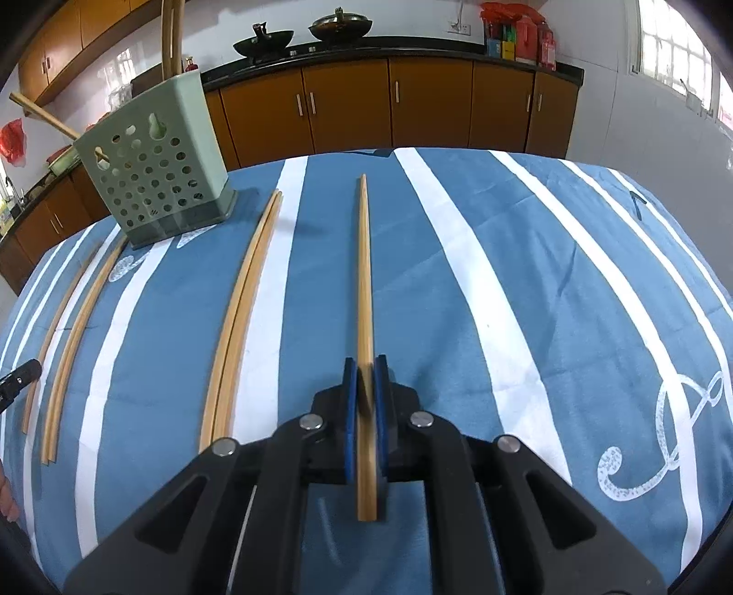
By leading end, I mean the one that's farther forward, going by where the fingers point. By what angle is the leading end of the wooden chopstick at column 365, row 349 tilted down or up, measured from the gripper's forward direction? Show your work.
Ends: upper column 363, row 174; lower column 367, row 521
Axis, lower to upper (right, down, forward): x=-0.01, y=-0.78, z=0.63
Fingers: x=-0.01, y=-0.25, z=0.97
Result: Up by 37 deg
